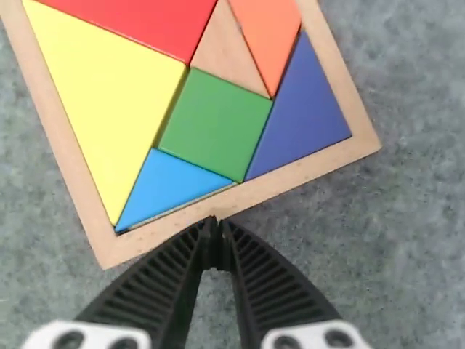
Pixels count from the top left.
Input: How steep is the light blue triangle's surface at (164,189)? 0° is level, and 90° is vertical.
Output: 1 degree.
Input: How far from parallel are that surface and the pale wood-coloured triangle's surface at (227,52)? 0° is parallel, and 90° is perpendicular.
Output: 2 degrees.
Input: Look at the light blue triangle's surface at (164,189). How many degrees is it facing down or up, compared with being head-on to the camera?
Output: Up by 2 degrees.
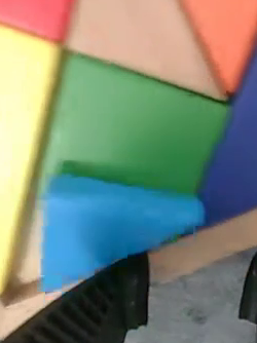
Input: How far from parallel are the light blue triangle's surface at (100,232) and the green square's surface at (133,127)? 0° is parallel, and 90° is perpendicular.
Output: 7 degrees.
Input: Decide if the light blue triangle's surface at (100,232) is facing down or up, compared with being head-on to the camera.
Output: Down.
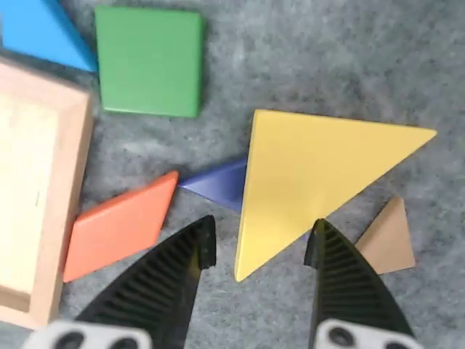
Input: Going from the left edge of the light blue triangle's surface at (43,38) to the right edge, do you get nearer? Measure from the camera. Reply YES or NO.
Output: YES
